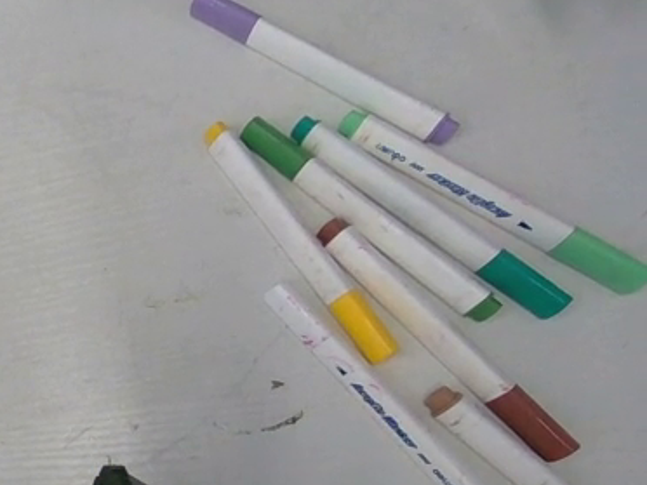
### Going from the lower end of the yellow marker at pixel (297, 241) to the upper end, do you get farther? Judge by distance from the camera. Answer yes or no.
yes

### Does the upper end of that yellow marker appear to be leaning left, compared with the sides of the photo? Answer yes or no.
yes

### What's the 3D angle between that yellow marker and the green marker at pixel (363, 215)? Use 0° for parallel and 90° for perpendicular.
12°

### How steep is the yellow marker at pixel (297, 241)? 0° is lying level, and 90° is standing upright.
1°

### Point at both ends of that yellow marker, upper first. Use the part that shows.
(208, 129) and (388, 358)

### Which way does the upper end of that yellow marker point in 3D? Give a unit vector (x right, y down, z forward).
(-0.59, -0.80, 0.15)

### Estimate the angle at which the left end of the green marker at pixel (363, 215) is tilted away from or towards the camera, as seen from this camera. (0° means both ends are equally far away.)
away from the camera by 5°

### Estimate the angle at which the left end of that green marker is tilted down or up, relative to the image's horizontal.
up by 37°

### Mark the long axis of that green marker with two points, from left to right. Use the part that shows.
(246, 125) and (492, 314)

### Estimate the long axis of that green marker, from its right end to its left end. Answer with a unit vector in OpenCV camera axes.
(-0.74, -0.66, 0.09)

